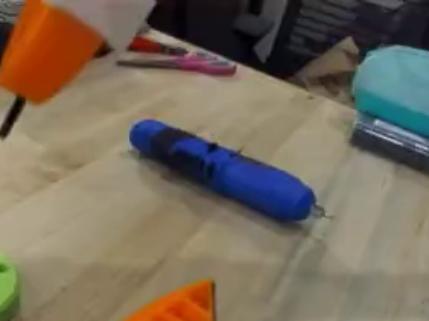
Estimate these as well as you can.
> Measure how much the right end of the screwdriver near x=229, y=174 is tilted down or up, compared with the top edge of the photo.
24 deg down
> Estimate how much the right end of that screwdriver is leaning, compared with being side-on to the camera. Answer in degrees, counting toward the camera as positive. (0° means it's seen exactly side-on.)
18
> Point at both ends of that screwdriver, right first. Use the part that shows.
x=326, y=217 and x=131, y=129
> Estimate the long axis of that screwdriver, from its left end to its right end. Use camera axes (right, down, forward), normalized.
x=0.86, y=0.38, z=-0.34
